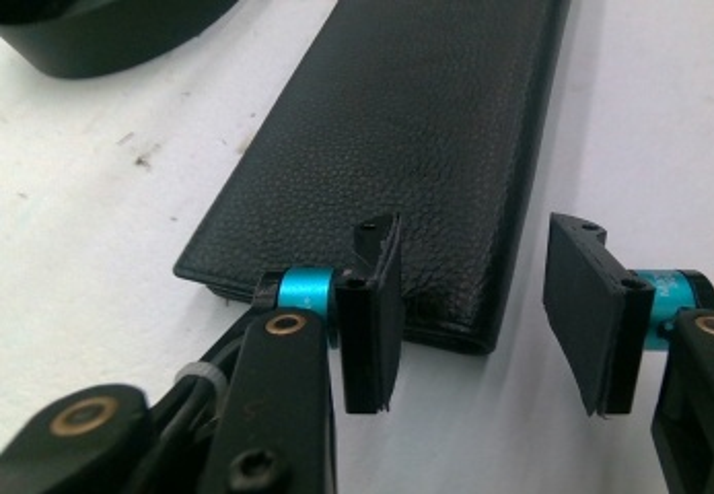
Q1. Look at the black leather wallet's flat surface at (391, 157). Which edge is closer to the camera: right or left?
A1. Right.

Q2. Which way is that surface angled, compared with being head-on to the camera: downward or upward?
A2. Up.

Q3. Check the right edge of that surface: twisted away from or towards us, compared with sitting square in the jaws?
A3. Towards.

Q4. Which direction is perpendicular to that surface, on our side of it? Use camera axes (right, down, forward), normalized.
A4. [-0.34, -0.50, -0.80]

